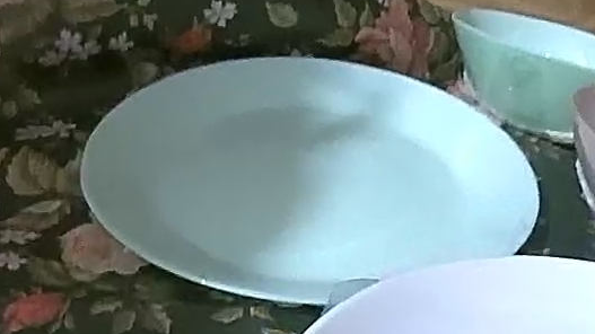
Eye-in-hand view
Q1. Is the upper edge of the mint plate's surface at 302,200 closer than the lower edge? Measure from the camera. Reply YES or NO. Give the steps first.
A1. Normal (right, down, forward): (0.08, -0.85, -0.52)
Result: NO

